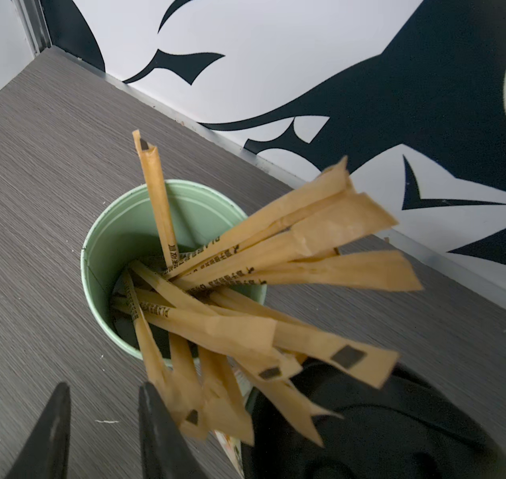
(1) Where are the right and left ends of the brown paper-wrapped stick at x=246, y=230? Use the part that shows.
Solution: x=352, y=167 and x=166, y=277
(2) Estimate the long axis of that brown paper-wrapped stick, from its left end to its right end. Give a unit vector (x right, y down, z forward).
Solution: x=0.74, y=-0.42, z=-0.53
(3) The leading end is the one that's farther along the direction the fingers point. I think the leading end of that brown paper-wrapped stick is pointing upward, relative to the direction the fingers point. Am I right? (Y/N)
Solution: N
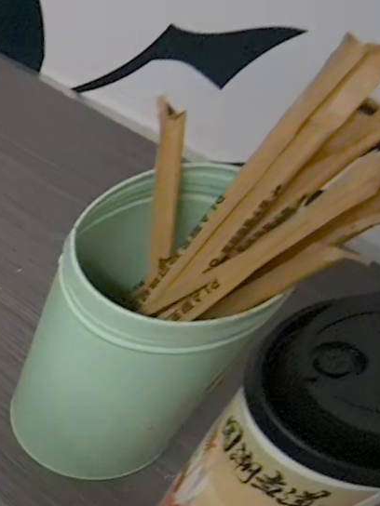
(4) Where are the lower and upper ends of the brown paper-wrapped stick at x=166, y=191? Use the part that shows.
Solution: x=158, y=281 and x=175, y=93
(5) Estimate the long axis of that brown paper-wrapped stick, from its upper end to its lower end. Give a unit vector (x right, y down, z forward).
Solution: x=0.02, y=0.91, z=0.42
